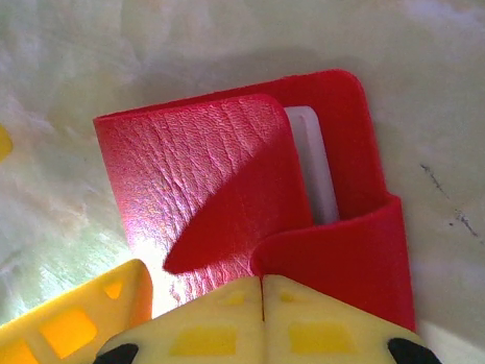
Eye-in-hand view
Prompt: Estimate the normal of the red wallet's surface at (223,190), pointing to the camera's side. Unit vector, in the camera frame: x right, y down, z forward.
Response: (-0.57, 0.33, -0.75)

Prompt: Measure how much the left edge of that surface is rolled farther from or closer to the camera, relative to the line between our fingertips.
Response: 33° farther from the camera.

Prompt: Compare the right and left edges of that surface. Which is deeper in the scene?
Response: The left edge.

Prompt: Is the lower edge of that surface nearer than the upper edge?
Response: Nope.

